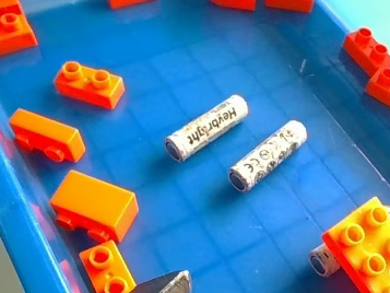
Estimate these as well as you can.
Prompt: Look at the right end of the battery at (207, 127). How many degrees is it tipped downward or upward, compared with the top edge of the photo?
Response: 33 degrees up

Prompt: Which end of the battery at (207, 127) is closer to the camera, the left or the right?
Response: left

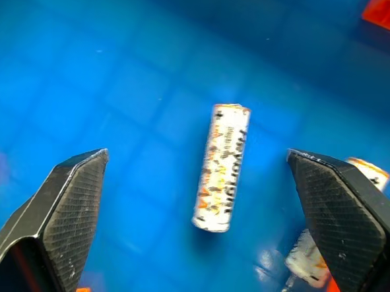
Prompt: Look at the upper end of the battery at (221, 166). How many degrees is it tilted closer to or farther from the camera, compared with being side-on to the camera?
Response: 5 degrees closer

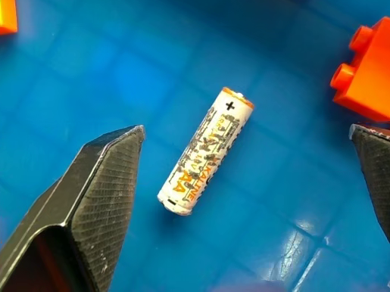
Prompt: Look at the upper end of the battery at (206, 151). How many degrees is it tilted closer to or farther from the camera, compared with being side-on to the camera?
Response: 6 degrees closer

